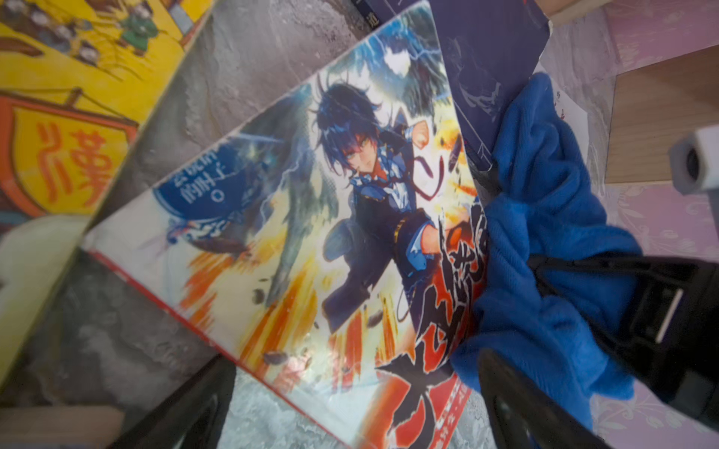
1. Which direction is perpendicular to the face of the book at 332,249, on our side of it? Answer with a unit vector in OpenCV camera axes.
[0.55, 0.08, -0.83]
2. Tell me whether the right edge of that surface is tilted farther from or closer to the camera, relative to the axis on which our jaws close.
farther from the camera
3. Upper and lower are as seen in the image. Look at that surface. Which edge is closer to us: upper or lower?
the upper edge
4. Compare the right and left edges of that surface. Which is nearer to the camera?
the left edge
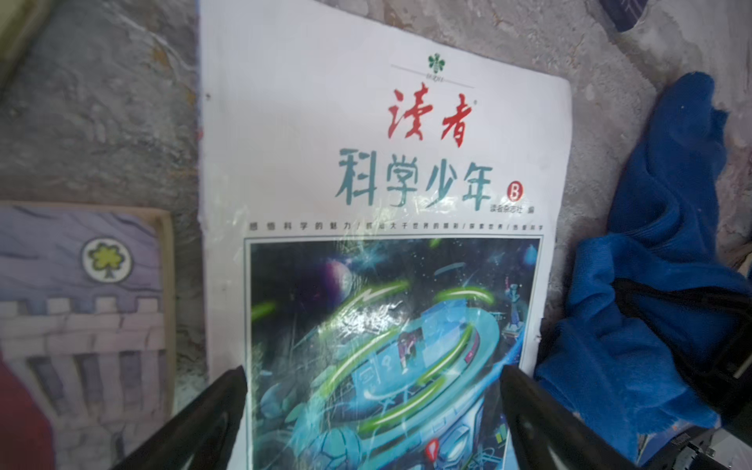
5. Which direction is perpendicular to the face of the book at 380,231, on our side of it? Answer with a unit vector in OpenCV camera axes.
[0.41, 0.16, -0.90]
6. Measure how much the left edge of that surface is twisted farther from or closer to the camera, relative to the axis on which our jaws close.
24 deg closer to the camera
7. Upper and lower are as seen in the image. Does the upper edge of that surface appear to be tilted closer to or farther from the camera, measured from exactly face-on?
closer to the camera
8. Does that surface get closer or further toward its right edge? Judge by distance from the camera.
further
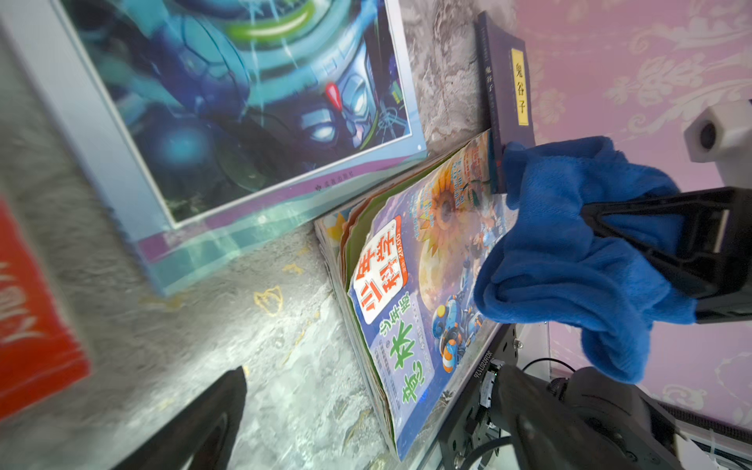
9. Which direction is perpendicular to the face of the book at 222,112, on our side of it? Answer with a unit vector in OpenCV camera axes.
[0.72, 0.02, -0.70]
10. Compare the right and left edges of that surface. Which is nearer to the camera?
the left edge
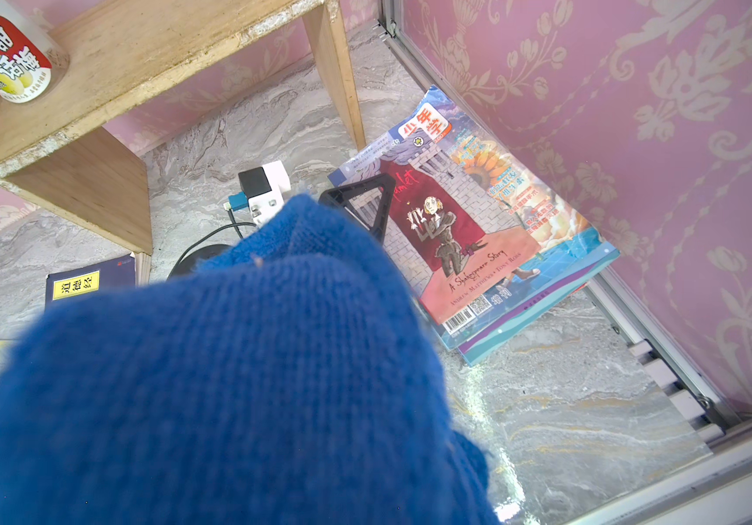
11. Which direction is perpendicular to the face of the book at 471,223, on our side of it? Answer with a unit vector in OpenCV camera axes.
[-0.13, -0.35, -0.93]
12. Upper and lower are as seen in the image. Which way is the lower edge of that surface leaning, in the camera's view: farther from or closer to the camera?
closer to the camera
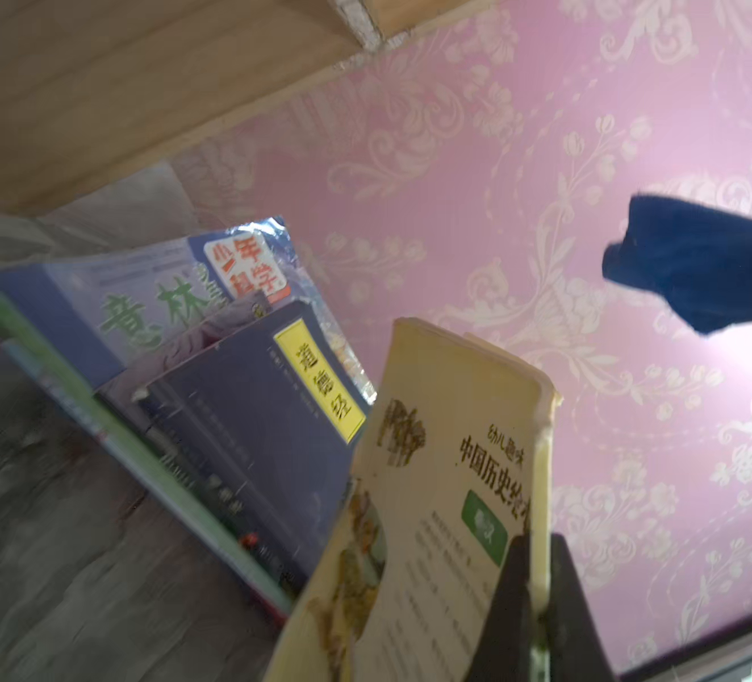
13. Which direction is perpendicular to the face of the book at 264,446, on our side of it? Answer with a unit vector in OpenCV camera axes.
[0.82, -0.32, -0.47]
